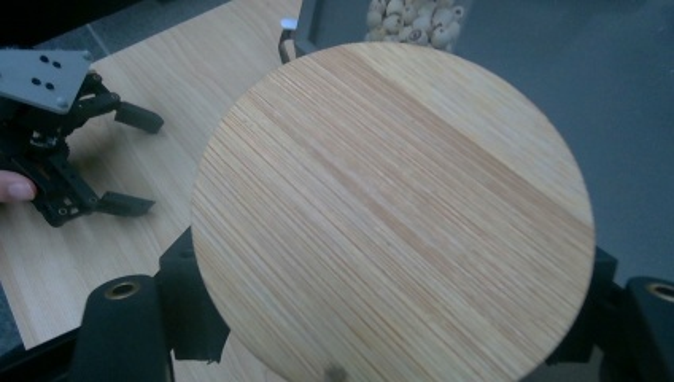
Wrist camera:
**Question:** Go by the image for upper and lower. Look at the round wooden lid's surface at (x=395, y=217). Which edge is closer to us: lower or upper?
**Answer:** Lower.

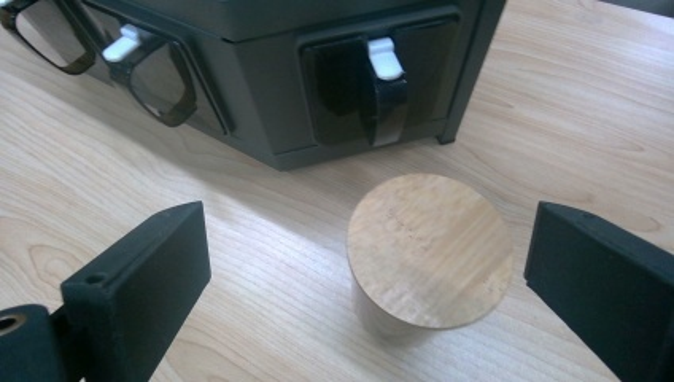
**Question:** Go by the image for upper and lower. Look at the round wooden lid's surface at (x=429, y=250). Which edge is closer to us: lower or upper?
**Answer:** Lower.

